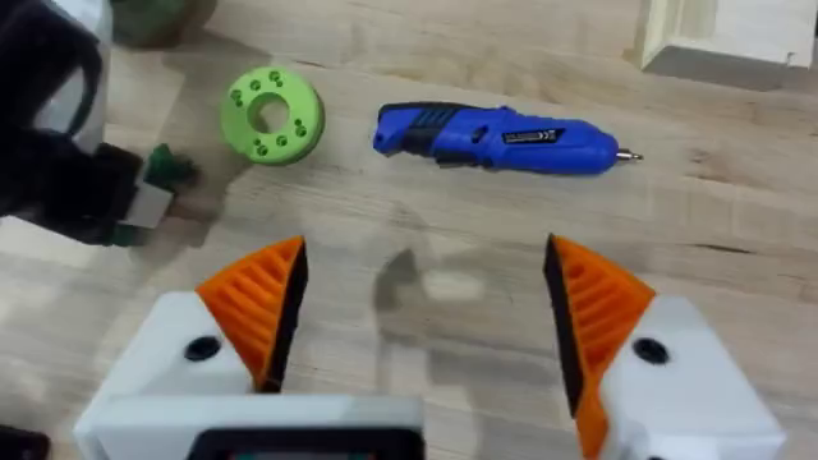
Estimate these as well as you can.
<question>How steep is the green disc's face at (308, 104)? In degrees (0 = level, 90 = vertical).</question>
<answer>0°</answer>
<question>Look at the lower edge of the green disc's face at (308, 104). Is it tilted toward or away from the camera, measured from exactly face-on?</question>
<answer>toward</answer>
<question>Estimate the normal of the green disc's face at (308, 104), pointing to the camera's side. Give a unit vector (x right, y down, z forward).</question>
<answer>(-0.05, -0.08, -0.99)</answer>
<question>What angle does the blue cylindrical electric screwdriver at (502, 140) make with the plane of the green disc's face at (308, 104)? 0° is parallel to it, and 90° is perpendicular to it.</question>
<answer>3°</answer>
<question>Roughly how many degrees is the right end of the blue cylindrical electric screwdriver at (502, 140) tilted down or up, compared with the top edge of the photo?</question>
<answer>9° down</answer>
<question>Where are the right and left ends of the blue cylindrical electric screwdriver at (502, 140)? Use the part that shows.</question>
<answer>(641, 161) and (375, 121)</answer>
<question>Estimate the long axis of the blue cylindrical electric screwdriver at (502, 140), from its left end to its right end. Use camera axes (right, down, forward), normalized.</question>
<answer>(0.98, 0.17, -0.12)</answer>
